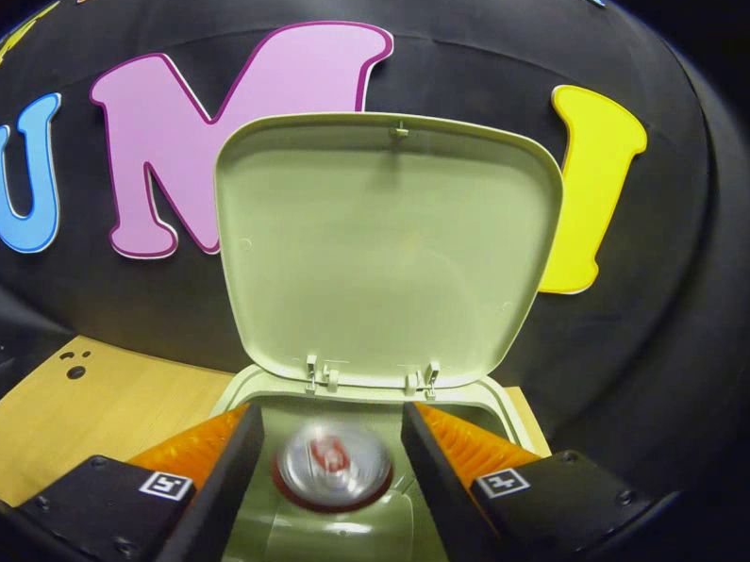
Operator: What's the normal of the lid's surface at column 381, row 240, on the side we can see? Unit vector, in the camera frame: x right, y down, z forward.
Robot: (0.03, 0.45, -0.89)
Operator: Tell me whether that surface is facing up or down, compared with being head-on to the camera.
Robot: Down
